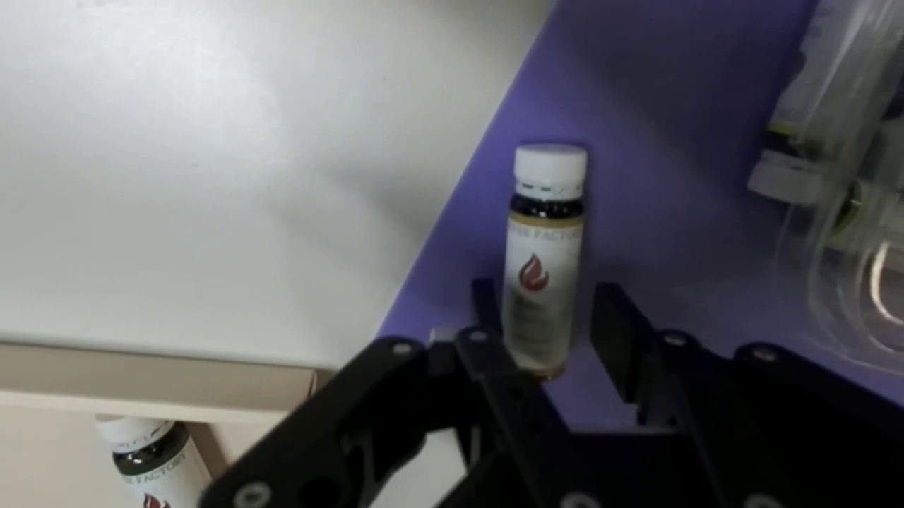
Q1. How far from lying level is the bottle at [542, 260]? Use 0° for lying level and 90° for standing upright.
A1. 5 deg

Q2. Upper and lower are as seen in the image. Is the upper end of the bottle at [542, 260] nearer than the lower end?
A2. yes

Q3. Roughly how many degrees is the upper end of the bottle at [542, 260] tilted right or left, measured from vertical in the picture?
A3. 4 deg right

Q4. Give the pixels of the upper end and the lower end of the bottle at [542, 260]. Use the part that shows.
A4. [551, 144] and [533, 376]

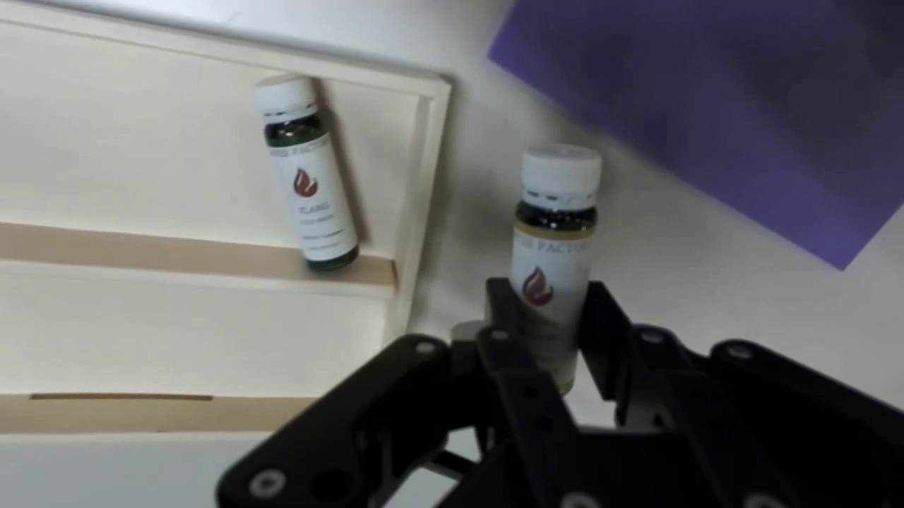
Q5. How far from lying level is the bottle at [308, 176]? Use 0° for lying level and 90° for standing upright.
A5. 2 deg

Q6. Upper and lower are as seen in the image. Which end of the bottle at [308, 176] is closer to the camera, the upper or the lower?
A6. the upper end

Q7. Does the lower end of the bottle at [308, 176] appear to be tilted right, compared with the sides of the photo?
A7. yes

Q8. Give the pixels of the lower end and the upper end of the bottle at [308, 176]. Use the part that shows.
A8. [336, 268] and [279, 76]

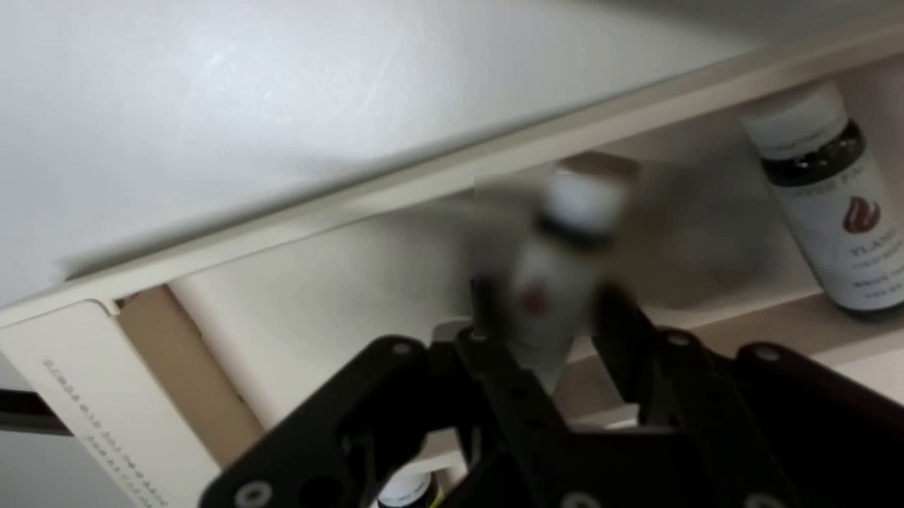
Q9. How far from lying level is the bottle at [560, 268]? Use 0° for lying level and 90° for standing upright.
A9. 7 deg

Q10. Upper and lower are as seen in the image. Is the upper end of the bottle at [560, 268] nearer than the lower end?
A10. yes

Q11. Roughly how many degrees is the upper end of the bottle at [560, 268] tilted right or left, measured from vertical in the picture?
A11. 19 deg right

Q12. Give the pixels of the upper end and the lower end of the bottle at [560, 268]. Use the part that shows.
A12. [601, 151] and [521, 382]

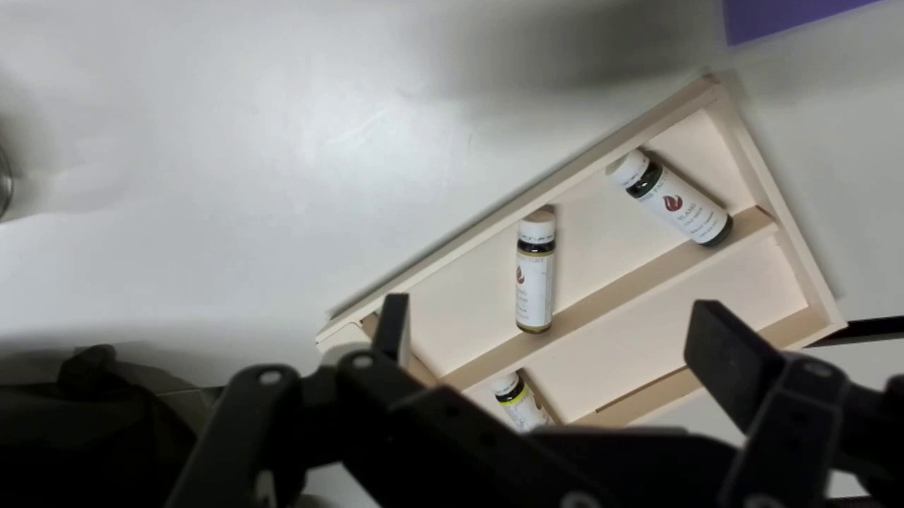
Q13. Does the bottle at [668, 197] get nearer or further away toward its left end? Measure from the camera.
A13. nearer

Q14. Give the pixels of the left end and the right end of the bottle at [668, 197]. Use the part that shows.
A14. [615, 158] and [725, 238]

